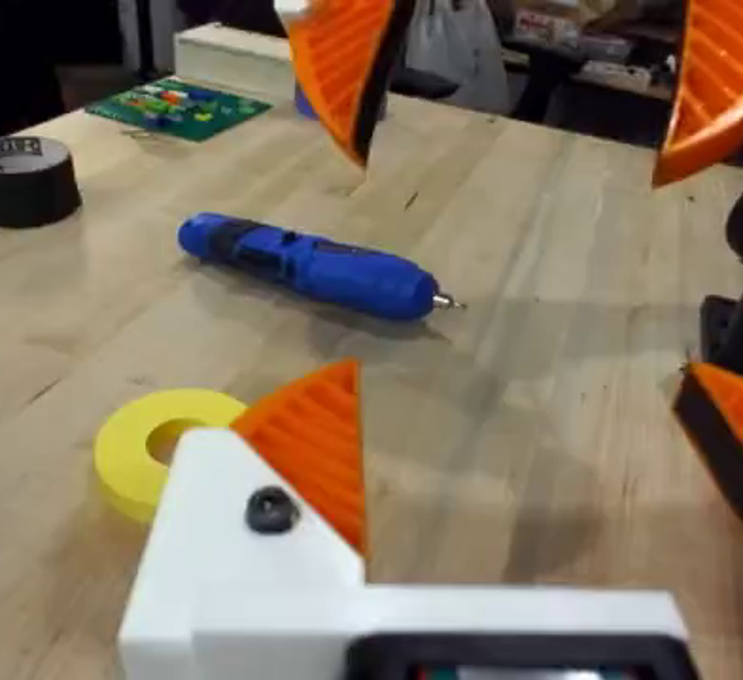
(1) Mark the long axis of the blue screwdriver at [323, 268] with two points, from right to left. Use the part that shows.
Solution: [461, 309] and [180, 226]
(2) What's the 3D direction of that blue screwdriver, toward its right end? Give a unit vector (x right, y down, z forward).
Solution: x=0.92, y=0.29, z=-0.27
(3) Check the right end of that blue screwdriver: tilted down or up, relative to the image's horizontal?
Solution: Down.
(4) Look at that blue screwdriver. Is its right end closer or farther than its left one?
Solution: Closer.
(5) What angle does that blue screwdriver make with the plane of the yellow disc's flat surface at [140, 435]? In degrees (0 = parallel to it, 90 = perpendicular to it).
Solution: 1 degree.
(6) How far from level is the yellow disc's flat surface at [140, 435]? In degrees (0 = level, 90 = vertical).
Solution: 1 degree.
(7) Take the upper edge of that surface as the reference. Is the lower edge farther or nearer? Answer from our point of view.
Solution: Nearer.
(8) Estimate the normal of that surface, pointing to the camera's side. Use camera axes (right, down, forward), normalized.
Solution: x=0.10, y=-0.81, z=-0.58
